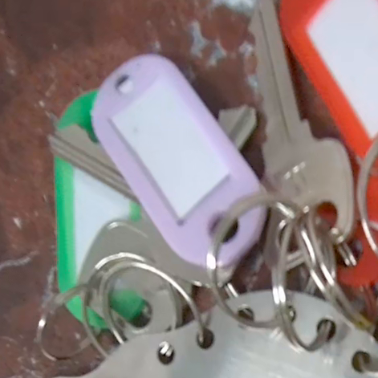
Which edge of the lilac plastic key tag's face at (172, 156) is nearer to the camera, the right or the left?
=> right
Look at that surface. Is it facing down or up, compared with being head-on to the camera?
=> up
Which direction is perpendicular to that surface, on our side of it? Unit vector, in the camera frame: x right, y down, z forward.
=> x=-0.48, y=-0.39, z=-0.79
